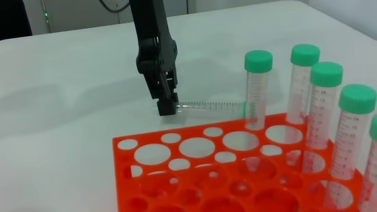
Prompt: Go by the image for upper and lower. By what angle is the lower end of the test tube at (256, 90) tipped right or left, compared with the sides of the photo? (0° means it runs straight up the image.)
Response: 2 degrees left

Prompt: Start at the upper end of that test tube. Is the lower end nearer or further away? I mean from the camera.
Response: Further away

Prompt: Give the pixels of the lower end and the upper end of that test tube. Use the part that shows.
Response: (255, 130) and (258, 50)

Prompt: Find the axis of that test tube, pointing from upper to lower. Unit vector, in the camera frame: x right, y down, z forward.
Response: [0.07, 0.80, 0.60]

